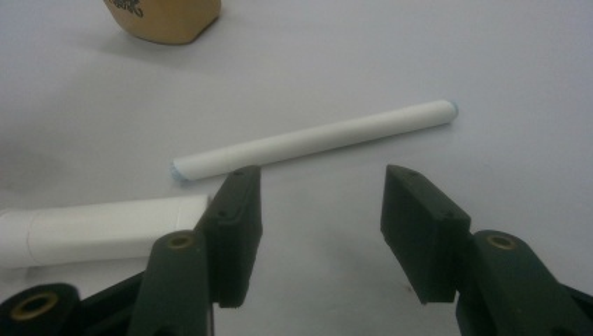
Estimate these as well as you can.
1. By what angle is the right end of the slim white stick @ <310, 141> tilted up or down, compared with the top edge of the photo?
Up by 12°
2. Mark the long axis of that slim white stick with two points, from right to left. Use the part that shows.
<456, 109> and <172, 171>
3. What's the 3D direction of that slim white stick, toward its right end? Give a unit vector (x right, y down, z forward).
[0.97, -0.22, 0.04]
